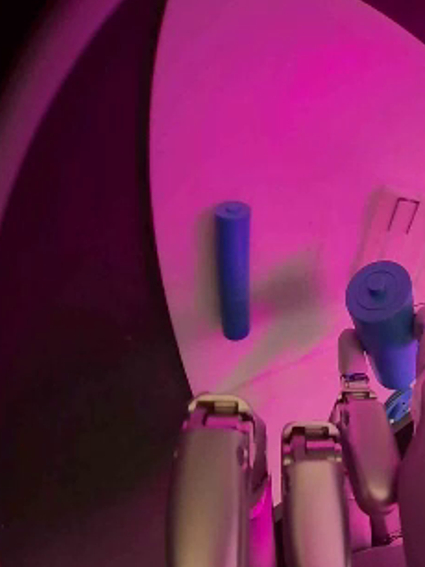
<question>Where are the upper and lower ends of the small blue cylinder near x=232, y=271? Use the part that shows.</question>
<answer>x=233, y=201 and x=236, y=339</answer>
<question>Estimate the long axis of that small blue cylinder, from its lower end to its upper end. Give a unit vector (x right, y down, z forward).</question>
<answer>[-0.11, -0.85, -0.51]</answer>
